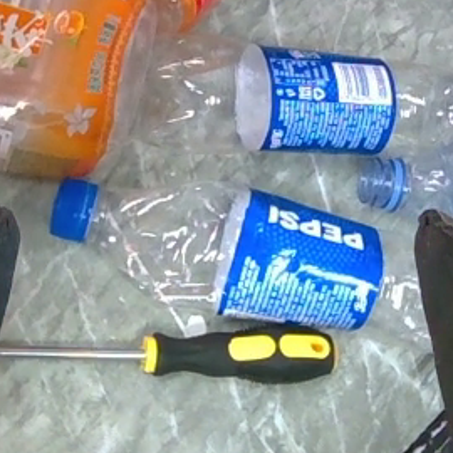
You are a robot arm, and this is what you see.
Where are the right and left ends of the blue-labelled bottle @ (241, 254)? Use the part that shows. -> (433, 296) and (52, 212)
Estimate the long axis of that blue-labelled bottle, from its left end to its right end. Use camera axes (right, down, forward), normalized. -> (0.97, 0.22, 0.07)
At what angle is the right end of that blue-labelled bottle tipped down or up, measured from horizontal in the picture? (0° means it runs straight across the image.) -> Down by 12°
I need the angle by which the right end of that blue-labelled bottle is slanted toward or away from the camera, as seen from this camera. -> Away from the camera by 6°
